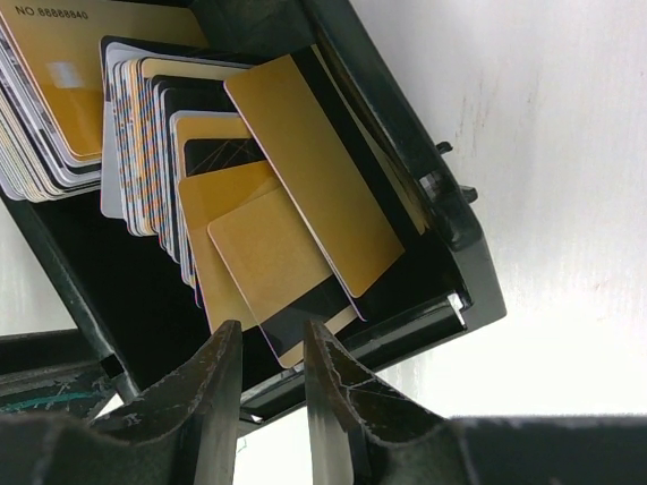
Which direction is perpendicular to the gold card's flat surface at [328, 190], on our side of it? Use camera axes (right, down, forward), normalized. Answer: x=0.56, y=-0.19, z=-0.81
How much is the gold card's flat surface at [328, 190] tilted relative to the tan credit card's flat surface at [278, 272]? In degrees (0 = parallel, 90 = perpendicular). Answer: 12°
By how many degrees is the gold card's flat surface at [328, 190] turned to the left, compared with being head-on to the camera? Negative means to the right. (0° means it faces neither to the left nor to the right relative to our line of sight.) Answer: -36
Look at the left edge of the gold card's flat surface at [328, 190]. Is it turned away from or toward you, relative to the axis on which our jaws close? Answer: toward
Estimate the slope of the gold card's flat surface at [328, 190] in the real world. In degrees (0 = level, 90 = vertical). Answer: 46°
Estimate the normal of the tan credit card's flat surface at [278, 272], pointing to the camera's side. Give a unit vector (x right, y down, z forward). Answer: x=0.42, y=-0.06, z=-0.90
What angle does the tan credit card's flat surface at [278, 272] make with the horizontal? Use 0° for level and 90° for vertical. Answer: 34°
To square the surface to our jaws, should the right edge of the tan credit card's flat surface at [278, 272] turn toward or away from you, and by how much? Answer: turn it toward me by 20°
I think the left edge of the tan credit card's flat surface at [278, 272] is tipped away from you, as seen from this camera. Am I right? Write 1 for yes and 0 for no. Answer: 0
